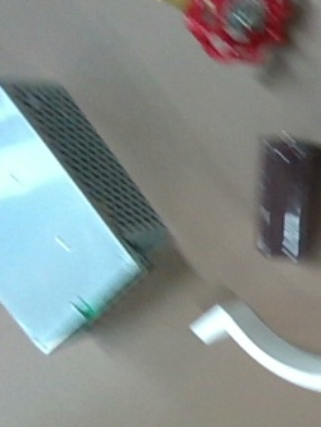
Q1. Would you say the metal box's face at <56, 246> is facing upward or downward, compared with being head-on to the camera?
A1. downward

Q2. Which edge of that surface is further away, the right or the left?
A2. the left edge

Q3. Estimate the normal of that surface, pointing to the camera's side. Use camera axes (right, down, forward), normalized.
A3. x=-0.65, y=0.14, z=-0.74

